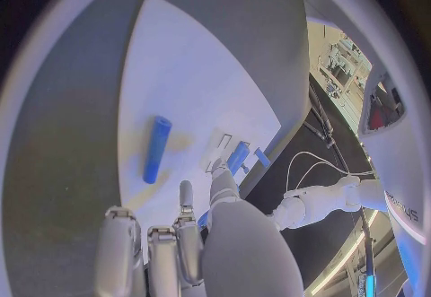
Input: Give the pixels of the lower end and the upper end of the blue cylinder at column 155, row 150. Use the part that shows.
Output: column 148, row 183 and column 165, row 118
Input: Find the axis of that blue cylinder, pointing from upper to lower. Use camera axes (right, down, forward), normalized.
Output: x=-0.52, y=0.81, z=0.27
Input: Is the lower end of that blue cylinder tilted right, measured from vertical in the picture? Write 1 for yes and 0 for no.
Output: 0
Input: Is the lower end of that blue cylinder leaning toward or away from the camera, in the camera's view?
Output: Away from the camera.
